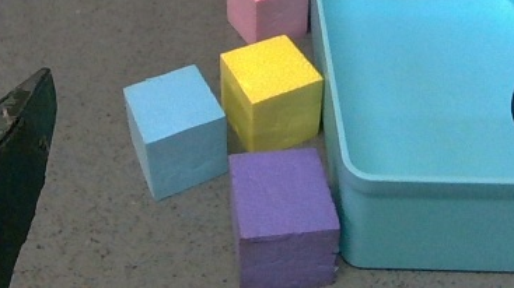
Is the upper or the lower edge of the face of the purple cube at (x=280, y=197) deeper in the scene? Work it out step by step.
Normal (right, down, forward): (0.03, -0.66, -0.75)
Result: Upper.
